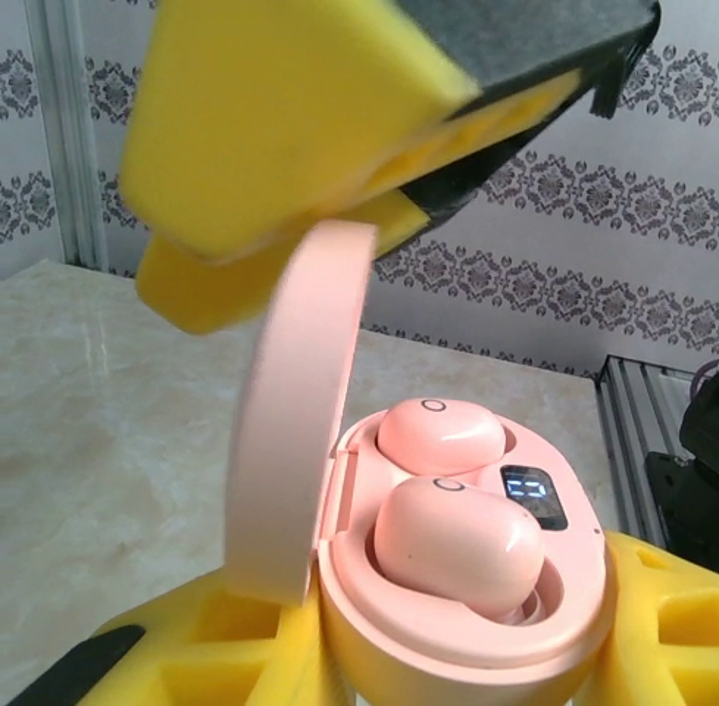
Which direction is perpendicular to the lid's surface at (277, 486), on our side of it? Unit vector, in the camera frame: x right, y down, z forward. [-0.09, 0.35, -0.93]
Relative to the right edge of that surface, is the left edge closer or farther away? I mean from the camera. farther away
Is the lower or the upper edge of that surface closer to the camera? upper
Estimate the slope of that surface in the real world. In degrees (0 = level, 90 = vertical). 81 degrees
